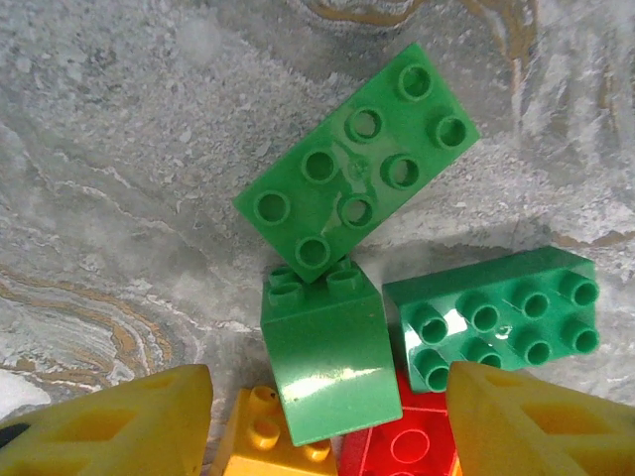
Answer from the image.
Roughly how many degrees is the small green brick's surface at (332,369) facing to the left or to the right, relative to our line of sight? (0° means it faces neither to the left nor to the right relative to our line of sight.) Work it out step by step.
Normal (right, down, forward): x=0.11, y=0.20, z=-0.97
Result: 10° right.
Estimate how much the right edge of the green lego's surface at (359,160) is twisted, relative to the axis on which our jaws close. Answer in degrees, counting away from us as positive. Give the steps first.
Normal (right, down, forward): x=0.11, y=0.21, z=-0.97
Line between the fingertips: x=1.00, y=0.00, z=-0.03
Result: 8
